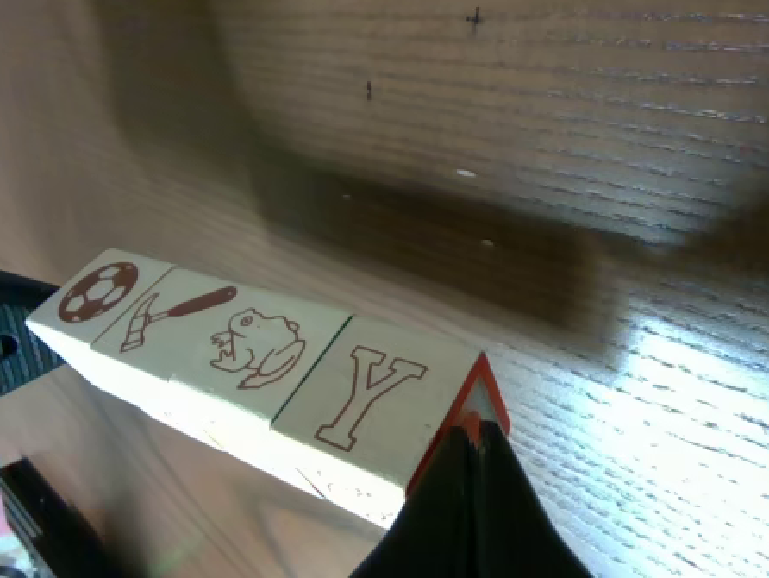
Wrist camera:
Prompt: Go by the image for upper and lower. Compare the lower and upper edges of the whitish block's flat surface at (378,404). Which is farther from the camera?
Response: the upper edge

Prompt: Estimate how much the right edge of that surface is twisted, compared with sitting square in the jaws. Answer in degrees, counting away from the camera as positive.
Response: -10

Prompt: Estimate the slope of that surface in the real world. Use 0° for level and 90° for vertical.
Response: 62°

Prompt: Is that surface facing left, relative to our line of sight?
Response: yes

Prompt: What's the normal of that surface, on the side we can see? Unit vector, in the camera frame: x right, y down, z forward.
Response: x=-0.26, y=-0.69, z=-0.68

